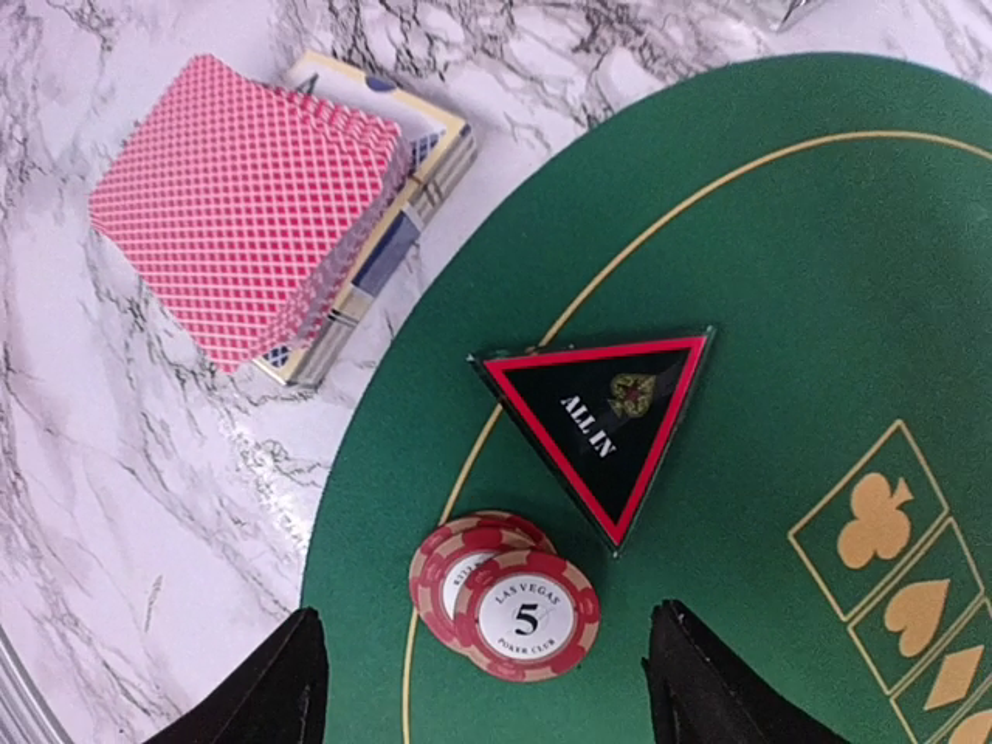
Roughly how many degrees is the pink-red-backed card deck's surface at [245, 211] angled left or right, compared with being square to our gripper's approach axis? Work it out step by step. Normal (right, down, forward): [-0.08, -0.06, -1.00]
Fingers: [-0.03, -0.44, 0.90]
Result: Left by 6°.
